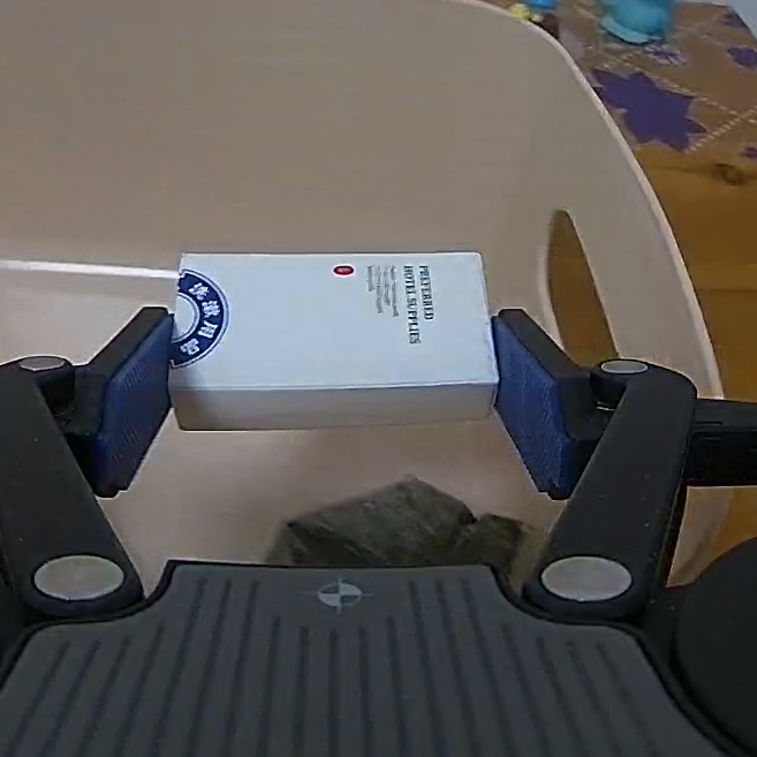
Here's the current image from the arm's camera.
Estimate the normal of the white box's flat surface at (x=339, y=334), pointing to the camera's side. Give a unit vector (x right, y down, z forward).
(0.04, -0.44, -0.90)
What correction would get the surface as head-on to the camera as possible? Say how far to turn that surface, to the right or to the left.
0°
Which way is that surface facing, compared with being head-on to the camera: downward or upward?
upward
